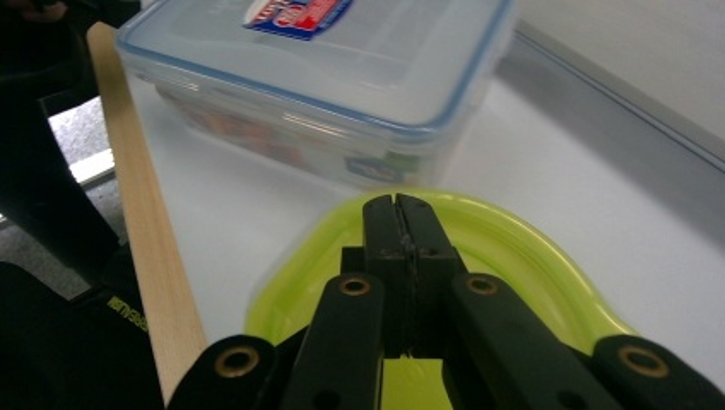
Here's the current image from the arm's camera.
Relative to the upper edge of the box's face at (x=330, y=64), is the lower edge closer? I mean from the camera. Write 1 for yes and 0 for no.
1
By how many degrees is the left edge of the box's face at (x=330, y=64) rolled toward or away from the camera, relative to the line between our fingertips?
away by 7°
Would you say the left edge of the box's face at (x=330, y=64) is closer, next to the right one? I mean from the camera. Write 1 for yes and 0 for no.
0
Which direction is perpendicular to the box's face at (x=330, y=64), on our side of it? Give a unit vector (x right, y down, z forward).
[-0.10, -0.50, -0.86]
